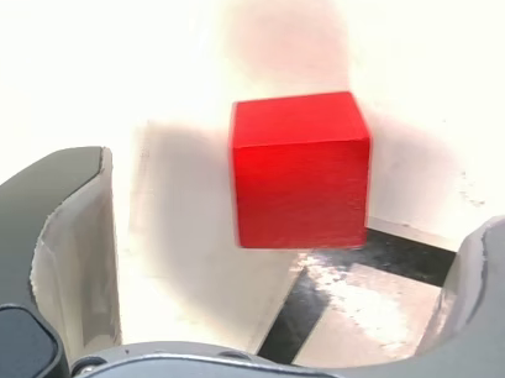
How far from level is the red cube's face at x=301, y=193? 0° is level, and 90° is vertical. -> 1°
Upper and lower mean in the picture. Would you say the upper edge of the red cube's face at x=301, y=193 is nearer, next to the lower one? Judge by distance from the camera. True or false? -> true
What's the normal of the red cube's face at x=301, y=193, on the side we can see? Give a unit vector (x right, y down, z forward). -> [0.00, 0.50, -0.87]
